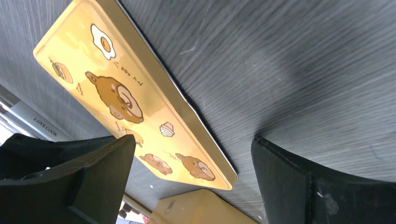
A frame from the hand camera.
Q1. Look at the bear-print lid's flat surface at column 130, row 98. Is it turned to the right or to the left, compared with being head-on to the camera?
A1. Left.

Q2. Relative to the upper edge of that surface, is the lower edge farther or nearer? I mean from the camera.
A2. Farther.

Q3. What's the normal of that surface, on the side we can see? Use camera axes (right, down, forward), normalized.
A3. (-0.41, 0.67, -0.62)

